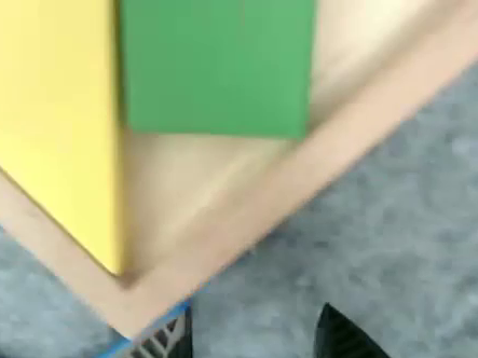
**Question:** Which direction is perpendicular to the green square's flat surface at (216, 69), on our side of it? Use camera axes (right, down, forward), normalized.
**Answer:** [-0.02, 0.23, -0.97]

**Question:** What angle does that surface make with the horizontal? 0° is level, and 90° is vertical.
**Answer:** 1 degree

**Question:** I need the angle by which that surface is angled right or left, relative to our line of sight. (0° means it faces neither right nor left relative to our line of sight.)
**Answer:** left by 3 degrees

